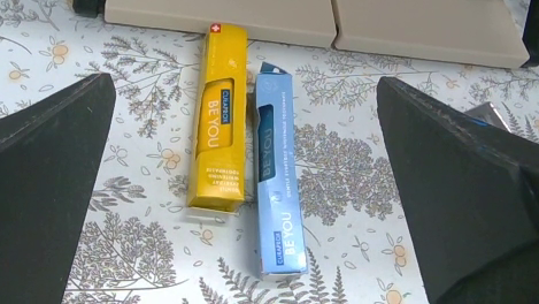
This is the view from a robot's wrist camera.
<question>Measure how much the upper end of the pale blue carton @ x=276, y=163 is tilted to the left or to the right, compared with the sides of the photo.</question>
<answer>2 deg left.</answer>
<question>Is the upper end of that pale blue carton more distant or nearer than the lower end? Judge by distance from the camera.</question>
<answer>More distant.</answer>
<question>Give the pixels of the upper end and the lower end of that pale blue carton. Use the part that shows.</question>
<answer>x=272, y=62 and x=280, y=278</answer>
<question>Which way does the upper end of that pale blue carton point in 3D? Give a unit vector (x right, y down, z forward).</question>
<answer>x=-0.03, y=-0.93, z=0.36</answer>
